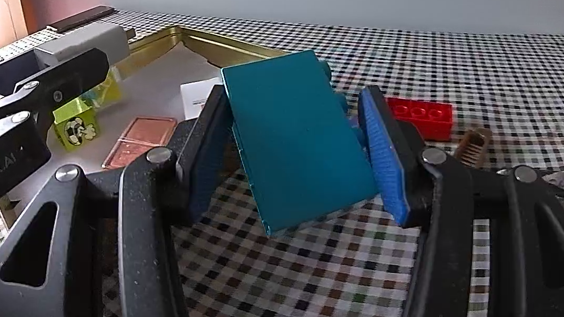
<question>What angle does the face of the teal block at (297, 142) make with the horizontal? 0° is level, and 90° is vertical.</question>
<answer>29 deg</answer>
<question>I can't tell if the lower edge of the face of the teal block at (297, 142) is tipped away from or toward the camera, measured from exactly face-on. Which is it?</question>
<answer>Toward</answer>
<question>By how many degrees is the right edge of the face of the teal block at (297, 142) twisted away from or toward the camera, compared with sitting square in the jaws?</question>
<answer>Away by 2 deg</answer>
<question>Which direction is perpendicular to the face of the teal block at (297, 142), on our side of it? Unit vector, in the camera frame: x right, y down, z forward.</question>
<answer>x=0.01, y=-0.30, z=-0.95</answer>
